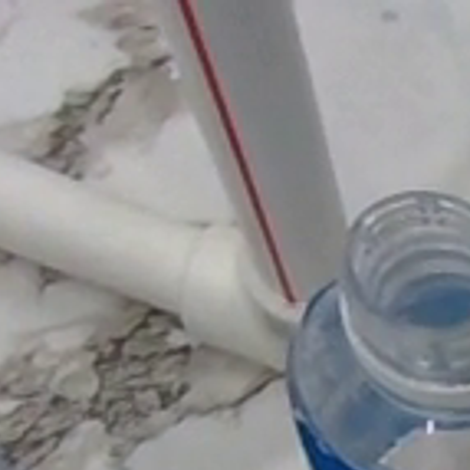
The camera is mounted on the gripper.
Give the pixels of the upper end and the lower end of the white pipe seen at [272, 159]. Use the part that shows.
[220, 0] and [318, 301]
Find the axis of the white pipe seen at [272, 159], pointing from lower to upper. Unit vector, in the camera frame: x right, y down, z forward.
x=-0.15, y=-0.52, z=-0.84
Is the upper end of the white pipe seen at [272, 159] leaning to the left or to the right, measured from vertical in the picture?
To the left
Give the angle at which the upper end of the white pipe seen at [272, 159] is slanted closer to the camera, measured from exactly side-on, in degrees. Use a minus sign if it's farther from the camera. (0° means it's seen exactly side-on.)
56
